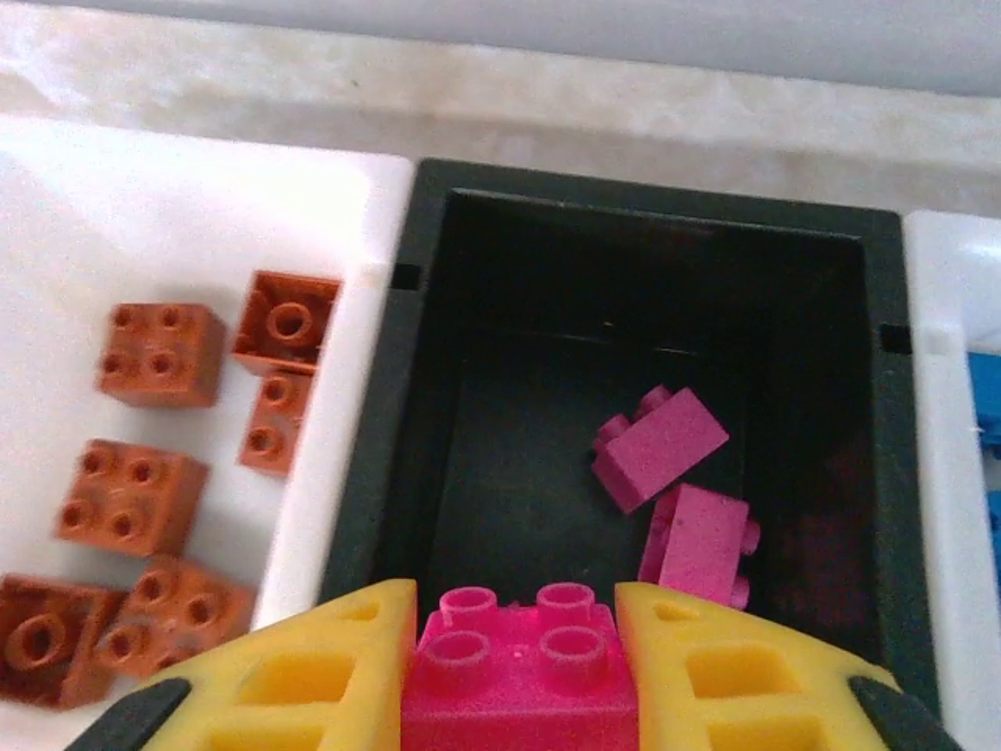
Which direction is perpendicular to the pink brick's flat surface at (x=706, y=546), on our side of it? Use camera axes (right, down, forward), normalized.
(-0.02, -0.33, -0.95)
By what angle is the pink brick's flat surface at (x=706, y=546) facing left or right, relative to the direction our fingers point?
2° left
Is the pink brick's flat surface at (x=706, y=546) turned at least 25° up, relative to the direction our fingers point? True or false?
true
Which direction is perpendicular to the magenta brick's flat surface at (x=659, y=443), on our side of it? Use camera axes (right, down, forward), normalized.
(-0.05, -0.33, -0.94)
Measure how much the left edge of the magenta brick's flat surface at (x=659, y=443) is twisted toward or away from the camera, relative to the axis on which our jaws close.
3° away
